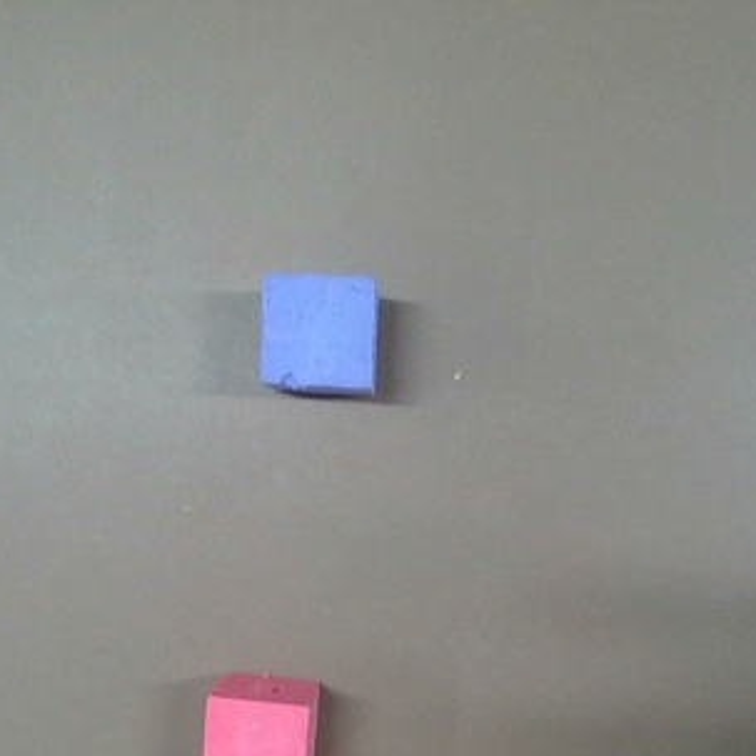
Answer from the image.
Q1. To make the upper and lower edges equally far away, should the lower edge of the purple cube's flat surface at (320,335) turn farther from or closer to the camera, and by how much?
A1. Turn it 4 degrees farther from the camera

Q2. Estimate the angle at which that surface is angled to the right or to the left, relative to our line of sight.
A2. 6 degrees to the left

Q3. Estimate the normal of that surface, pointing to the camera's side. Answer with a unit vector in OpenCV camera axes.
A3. (-0.05, -0.03, -1.00)

